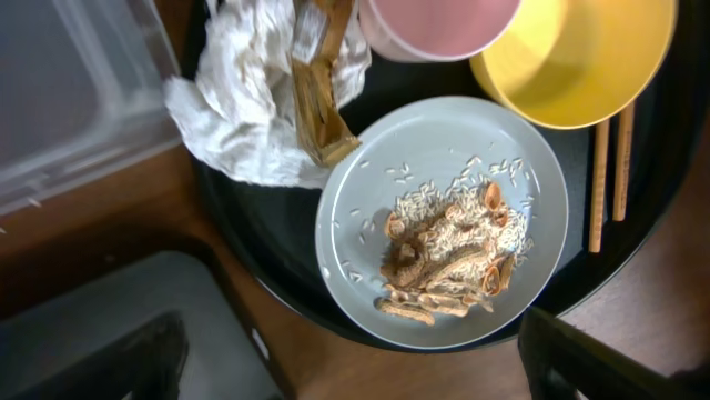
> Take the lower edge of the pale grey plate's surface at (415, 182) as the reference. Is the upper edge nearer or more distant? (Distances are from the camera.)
nearer
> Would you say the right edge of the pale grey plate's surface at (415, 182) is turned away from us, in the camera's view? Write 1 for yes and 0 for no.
1
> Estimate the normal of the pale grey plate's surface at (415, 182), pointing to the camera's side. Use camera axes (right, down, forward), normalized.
[0.11, 0.20, -0.97]
